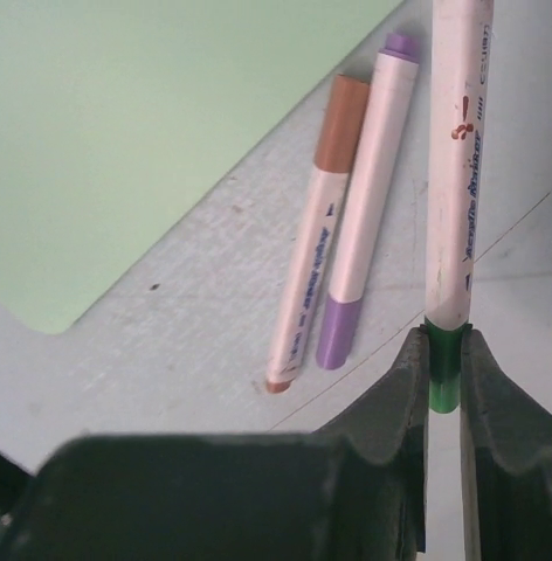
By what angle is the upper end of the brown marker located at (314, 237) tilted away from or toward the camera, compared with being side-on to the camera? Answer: 22 degrees toward.
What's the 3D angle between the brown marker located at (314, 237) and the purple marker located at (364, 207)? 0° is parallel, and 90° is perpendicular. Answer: 3 degrees.
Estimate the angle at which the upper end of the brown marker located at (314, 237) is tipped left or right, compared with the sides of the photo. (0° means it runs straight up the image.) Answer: 14 degrees right.
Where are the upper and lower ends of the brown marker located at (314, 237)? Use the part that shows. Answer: (353, 79) and (277, 393)
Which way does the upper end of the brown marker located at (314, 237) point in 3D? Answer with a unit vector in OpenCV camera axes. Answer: x=0.18, y=-0.88, z=-0.43
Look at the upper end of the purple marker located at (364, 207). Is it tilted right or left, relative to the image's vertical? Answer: Right.
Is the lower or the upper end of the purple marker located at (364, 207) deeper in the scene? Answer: Lower.
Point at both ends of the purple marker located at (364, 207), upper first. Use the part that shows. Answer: (401, 34) and (330, 369)
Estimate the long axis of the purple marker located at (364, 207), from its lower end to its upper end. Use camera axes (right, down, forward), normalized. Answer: x=0.13, y=-0.89, z=-0.43
